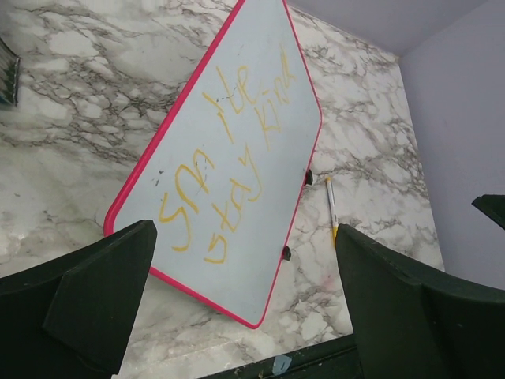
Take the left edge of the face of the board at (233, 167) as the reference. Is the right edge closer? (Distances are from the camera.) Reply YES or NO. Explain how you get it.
Normal (right, down, forward): (0.85, 0.04, -0.52)
Result: NO
